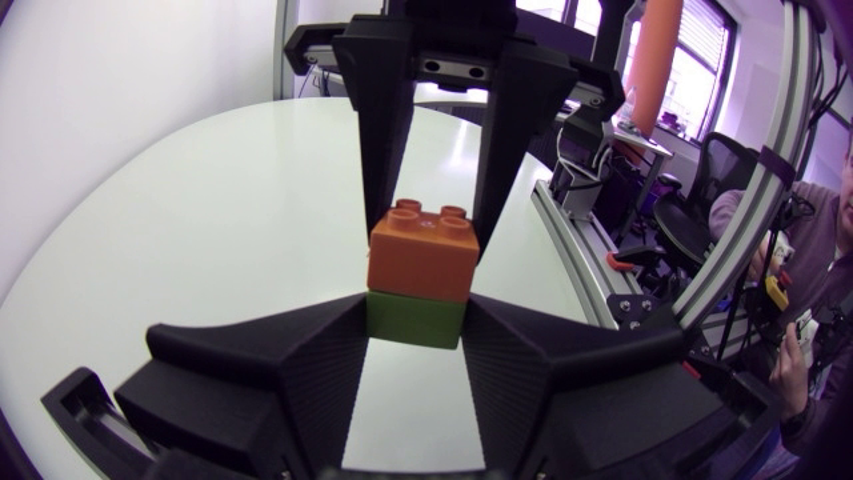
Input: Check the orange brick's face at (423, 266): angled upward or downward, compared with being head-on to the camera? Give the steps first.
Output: Normal (right, down, forward): x=-0.04, y=0.34, z=-0.94
Result: downward
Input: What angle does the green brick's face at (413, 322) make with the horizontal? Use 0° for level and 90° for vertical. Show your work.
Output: Normal (right, down, forward): x=-0.06, y=0.34, z=-0.94
Up: x=0.16, y=-0.76, z=-0.63
Result: 71°
